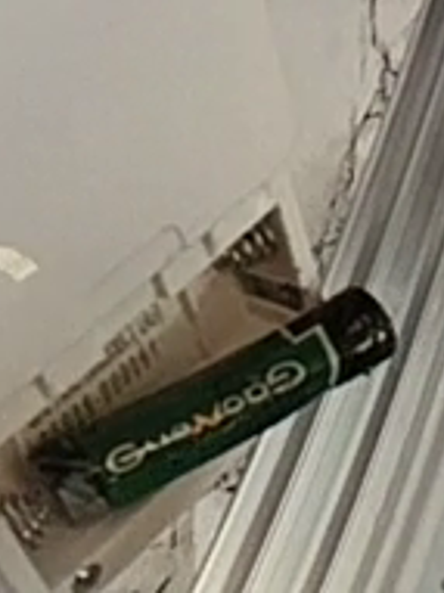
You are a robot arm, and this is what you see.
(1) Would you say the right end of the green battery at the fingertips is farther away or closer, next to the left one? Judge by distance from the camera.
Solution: farther away
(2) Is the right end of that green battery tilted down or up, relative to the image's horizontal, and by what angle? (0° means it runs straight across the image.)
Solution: up by 29°
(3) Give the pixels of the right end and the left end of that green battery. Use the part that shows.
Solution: 383,310 and 51,495
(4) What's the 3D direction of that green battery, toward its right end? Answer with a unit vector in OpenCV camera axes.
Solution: [0.83, -0.45, 0.33]
